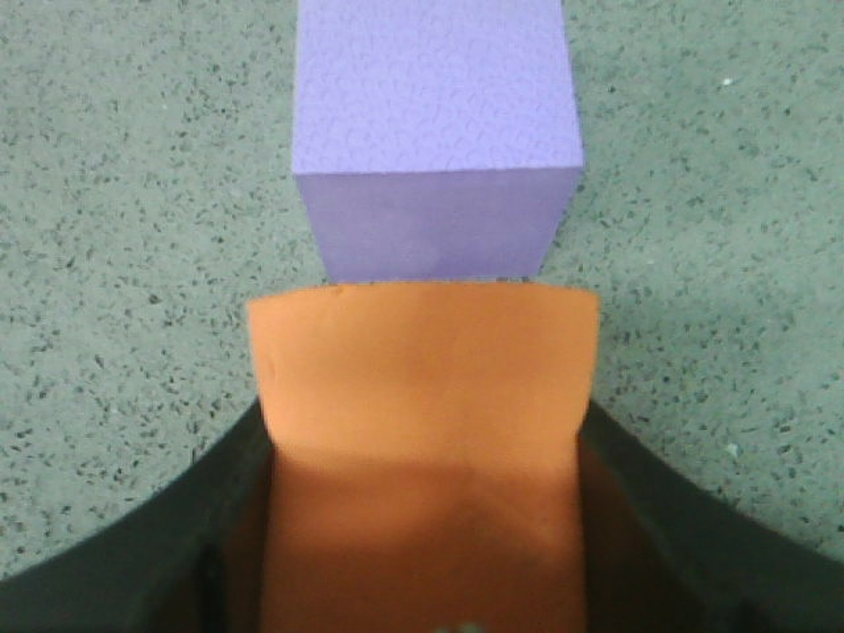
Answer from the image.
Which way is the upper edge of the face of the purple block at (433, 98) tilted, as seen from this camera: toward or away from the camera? away from the camera
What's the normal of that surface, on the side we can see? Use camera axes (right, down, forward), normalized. x=-0.01, y=-0.34, z=-0.94
